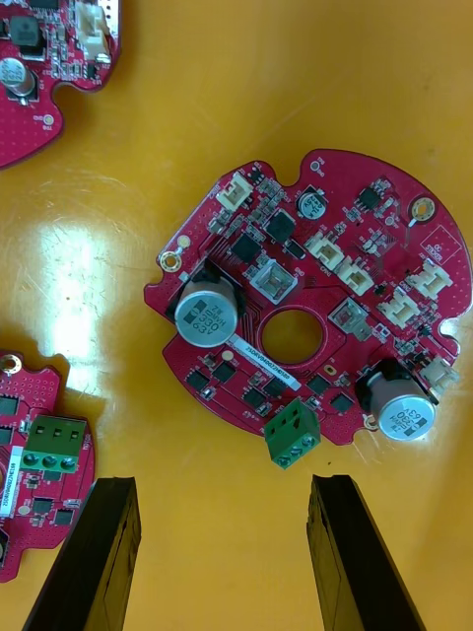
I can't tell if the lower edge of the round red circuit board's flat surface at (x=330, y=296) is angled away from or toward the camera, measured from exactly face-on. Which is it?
away

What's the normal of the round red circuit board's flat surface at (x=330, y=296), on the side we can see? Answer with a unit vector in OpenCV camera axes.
x=-0.02, y=0.41, z=-0.91

